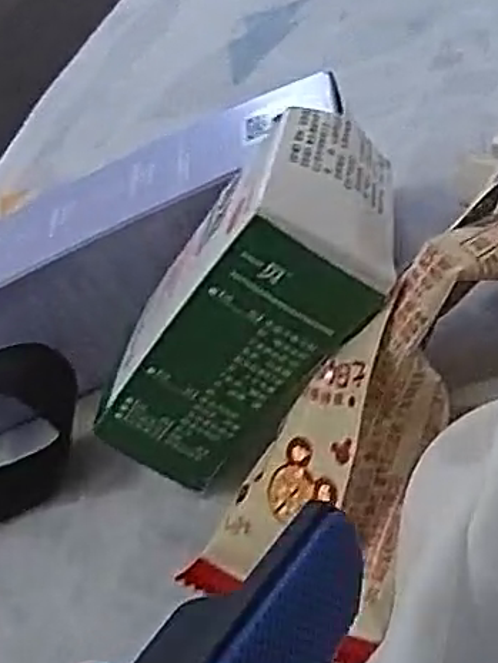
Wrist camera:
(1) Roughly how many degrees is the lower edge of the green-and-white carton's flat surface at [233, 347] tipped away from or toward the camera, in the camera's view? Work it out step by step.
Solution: Normal (right, down, forward): (-0.18, 0.67, -0.71)
Result: 45 degrees away from the camera.
